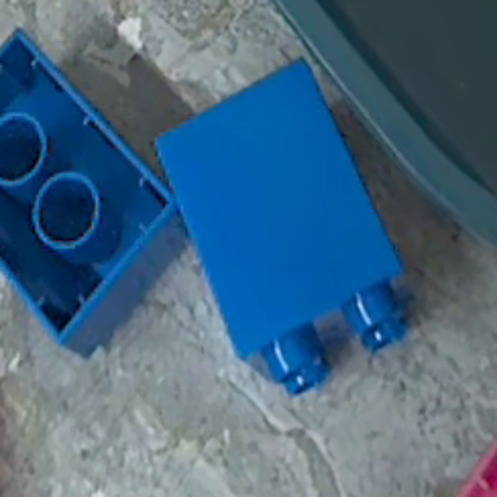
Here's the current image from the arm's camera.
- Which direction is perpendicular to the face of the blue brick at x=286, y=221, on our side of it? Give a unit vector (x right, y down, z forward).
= x=-0.19, y=-0.18, z=-0.96
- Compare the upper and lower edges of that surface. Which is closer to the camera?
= Lower
